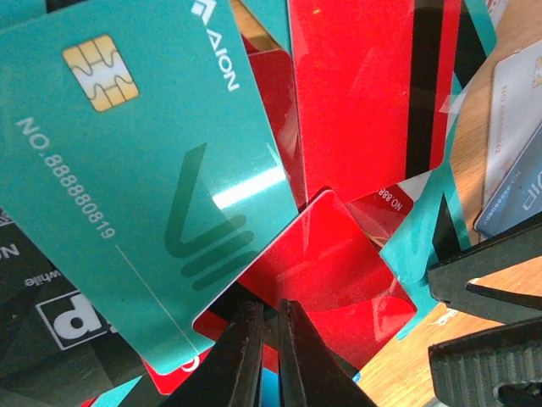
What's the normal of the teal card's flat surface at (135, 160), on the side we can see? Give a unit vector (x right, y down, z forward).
[0.45, 0.38, -0.81]
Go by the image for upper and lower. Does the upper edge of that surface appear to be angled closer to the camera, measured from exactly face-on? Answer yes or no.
Yes.
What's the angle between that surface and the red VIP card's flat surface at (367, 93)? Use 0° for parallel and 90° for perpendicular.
1 degree.
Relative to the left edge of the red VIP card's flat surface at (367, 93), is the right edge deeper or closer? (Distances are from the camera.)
Deeper.
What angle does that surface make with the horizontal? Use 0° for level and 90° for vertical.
1 degree.
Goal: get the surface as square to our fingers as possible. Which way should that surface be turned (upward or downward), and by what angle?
Turn it 1 degree down.
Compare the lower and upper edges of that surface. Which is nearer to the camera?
Upper.
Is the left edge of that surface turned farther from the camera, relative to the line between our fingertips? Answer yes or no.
No.
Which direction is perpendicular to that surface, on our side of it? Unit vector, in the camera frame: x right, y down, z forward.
[0.47, 0.38, -0.80]
